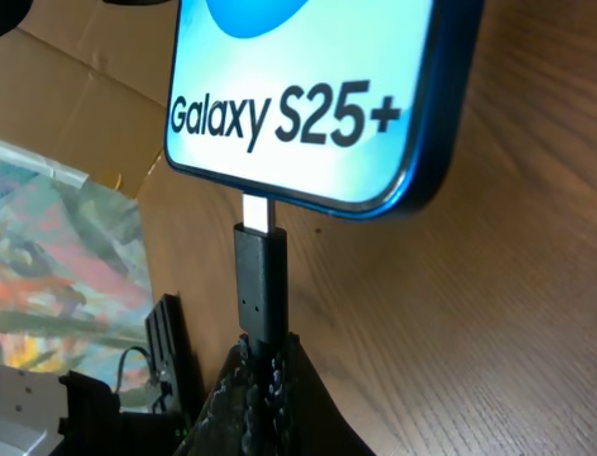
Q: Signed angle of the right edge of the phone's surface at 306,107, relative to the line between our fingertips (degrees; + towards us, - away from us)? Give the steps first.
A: Normal (right, down, forward): (-0.68, -0.06, -0.73)
Line between the fingertips: (0.99, 0.01, 0.10)
Result: 49
